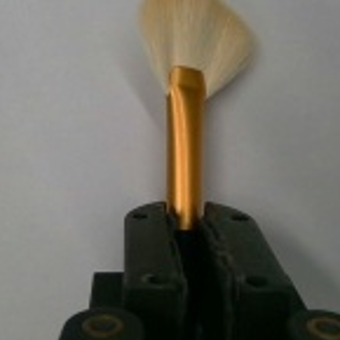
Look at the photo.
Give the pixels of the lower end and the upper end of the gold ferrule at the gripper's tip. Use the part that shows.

(182, 228) and (187, 66)

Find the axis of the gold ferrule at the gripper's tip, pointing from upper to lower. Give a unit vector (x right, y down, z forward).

[-0.03, 0.99, -0.15]

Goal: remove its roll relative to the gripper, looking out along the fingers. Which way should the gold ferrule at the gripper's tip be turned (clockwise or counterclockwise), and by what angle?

Turn it 2 deg counterclockwise

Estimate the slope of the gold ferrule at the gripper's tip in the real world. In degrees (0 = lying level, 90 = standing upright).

5 deg

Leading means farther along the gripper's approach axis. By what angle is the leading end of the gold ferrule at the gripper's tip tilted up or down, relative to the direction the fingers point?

68 deg up

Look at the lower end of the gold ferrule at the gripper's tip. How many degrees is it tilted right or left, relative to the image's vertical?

2 deg left

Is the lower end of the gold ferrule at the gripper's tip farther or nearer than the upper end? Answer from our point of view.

Nearer

